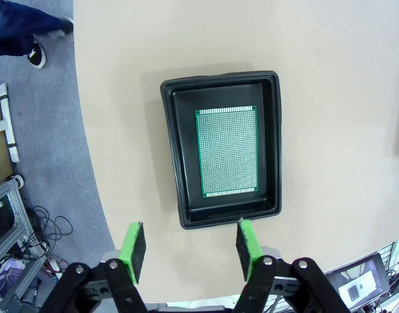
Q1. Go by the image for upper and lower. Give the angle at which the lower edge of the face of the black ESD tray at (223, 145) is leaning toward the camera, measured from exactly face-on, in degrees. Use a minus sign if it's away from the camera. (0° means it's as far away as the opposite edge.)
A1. -14

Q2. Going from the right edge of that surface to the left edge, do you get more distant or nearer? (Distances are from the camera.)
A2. Nearer.

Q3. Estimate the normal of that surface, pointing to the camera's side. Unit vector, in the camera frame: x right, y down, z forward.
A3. (0.07, 0.29, -0.96)

